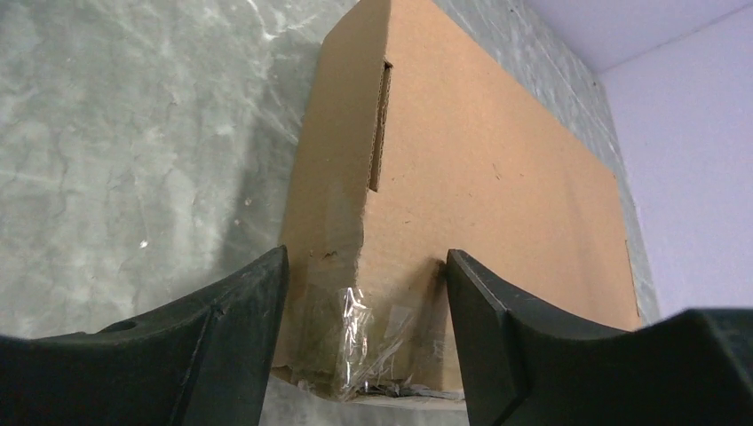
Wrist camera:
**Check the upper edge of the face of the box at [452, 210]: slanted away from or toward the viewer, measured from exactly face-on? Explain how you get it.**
Normal (right, down, forward): (0.64, -0.22, -0.73)
Result: away from the viewer

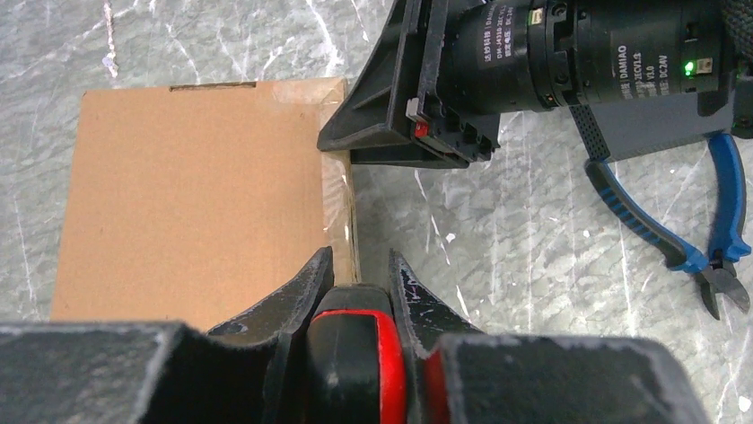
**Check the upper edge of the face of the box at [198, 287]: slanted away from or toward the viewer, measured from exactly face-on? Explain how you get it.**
Normal (right, down, forward): (0.10, -0.42, -0.90)
Result: away from the viewer

